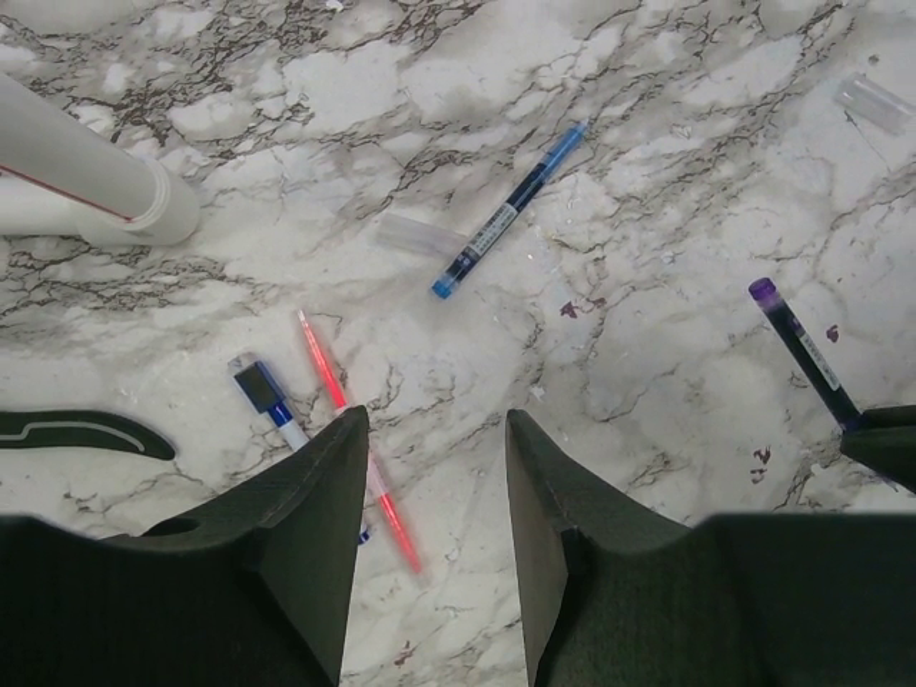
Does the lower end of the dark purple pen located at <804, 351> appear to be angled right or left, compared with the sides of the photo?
right
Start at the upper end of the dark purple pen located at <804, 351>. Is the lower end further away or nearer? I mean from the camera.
further away
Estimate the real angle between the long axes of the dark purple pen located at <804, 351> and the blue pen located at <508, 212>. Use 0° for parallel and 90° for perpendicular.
80 degrees
